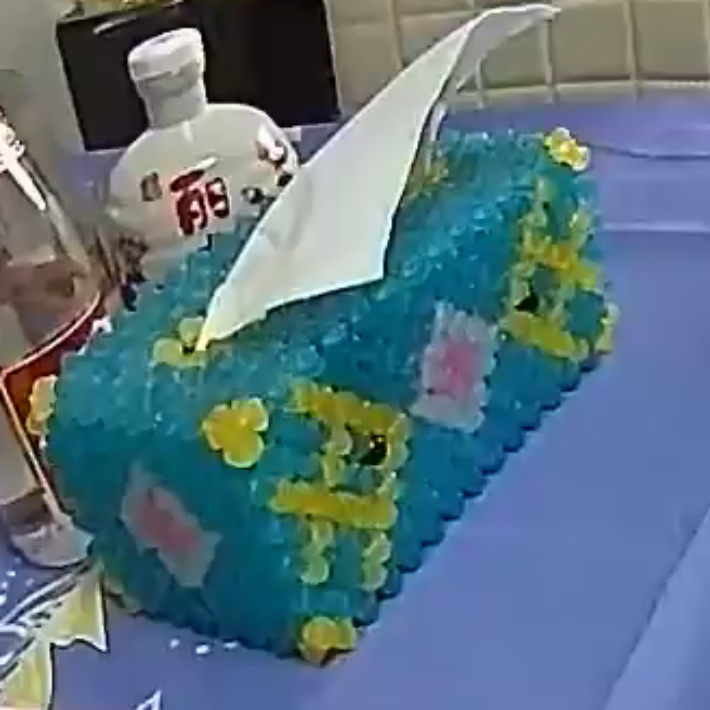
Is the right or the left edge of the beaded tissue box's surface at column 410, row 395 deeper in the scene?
the right edge
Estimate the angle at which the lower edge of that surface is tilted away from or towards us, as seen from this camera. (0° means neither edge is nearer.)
away from us by 8°
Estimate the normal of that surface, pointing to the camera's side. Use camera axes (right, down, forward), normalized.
x=0.73, y=0.07, z=-0.68
